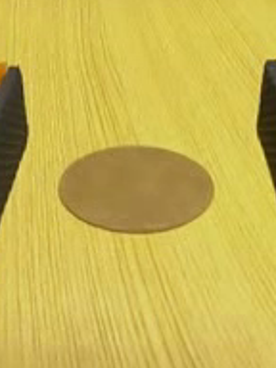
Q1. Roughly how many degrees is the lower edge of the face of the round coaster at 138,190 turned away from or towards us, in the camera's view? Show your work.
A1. Normal (right, down, forward): [0.04, -0.71, -0.70]
Result: towards by 44 degrees

